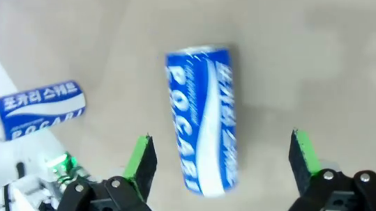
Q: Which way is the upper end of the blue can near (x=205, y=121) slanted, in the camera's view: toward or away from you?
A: Toward.
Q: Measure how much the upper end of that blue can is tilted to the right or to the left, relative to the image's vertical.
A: Left by 6°.
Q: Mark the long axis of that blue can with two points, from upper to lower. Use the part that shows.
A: (x=198, y=47) and (x=213, y=196)
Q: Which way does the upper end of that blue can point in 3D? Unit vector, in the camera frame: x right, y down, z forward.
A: x=-0.10, y=-0.95, z=-0.29
